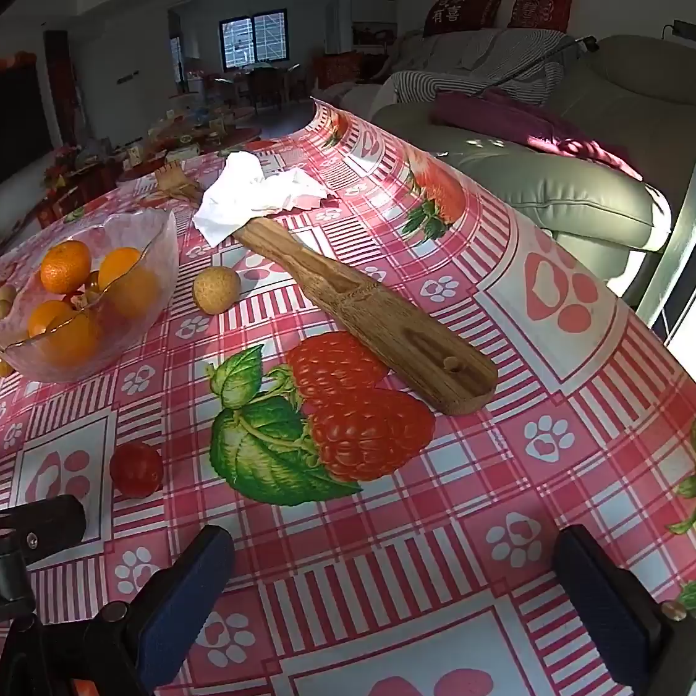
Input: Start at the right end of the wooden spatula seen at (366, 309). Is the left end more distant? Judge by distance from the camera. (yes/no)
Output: yes
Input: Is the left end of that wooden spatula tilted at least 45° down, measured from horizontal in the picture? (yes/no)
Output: no
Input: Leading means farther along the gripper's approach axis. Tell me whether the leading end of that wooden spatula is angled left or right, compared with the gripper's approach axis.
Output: left
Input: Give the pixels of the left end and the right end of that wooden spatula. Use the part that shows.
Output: (242, 222) and (485, 404)
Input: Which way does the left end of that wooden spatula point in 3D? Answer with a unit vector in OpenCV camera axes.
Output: [-0.58, -0.52, 0.62]
